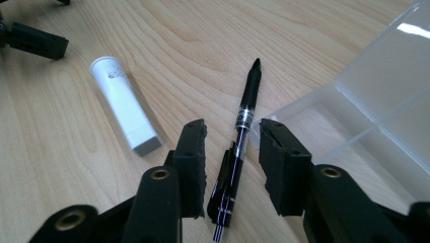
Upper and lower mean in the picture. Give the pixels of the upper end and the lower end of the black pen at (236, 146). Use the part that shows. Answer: (259, 59) and (212, 240)
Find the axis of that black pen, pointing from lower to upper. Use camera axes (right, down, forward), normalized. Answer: x=0.28, y=-0.85, z=0.44
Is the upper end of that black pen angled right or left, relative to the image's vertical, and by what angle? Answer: Right by 15°
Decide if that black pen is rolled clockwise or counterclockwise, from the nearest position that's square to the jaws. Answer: Clockwise
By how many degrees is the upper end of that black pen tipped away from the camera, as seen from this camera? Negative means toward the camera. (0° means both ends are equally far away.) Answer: 25
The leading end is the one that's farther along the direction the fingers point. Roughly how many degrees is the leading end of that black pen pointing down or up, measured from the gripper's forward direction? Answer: Up by 45°
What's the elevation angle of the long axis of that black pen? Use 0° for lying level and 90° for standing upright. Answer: 1°
